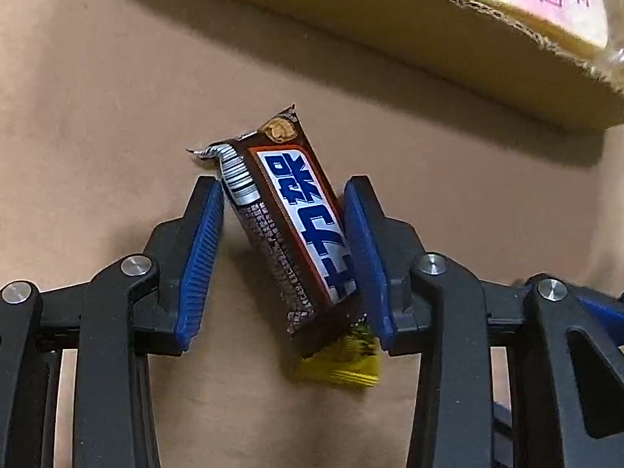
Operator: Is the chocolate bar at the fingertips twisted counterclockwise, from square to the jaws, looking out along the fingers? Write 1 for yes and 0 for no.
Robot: 1
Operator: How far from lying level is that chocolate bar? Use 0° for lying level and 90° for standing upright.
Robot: 1 degree
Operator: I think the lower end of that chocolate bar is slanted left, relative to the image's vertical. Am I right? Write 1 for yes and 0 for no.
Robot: 0
